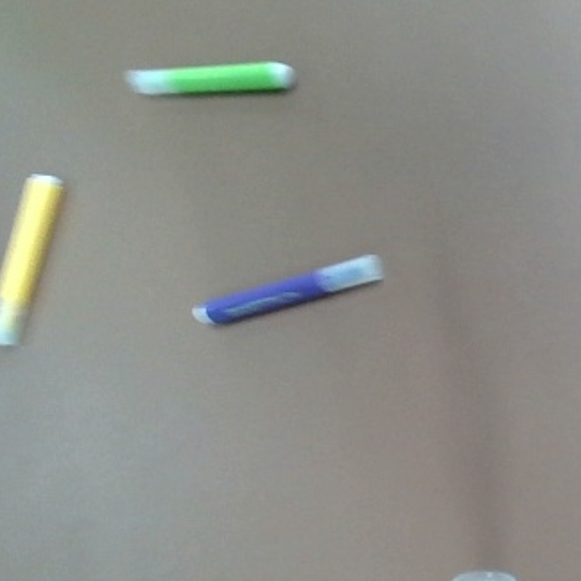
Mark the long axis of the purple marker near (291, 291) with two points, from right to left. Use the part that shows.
(380, 266) and (195, 318)
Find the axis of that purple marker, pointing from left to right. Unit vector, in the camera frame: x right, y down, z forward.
[0.80, -0.25, -0.54]
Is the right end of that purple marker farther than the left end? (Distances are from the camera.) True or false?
false
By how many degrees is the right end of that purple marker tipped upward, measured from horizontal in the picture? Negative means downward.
16
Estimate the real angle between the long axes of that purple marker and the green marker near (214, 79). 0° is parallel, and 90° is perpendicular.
18 deg
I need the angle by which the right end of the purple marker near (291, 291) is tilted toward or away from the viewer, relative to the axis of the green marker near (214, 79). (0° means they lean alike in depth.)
6 deg away
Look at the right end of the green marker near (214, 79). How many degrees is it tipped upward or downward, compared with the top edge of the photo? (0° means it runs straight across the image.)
3 deg up
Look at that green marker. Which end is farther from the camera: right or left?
left
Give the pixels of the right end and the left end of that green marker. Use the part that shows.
(295, 75) and (127, 84)
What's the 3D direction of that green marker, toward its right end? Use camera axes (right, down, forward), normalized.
[0.77, 0.04, -0.63]
